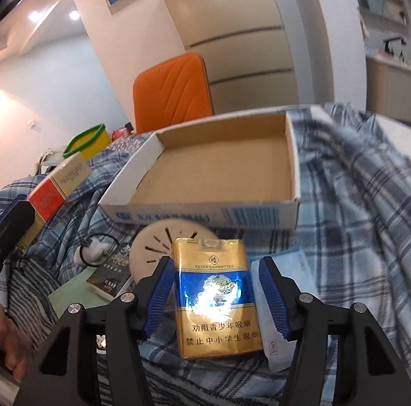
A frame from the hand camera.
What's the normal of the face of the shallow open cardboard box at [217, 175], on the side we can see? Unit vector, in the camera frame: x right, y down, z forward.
[-0.32, -0.66, -0.68]
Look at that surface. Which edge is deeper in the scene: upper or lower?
The upper edge.
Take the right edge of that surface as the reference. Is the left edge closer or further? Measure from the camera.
Further.
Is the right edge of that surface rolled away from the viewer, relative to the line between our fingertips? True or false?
False.
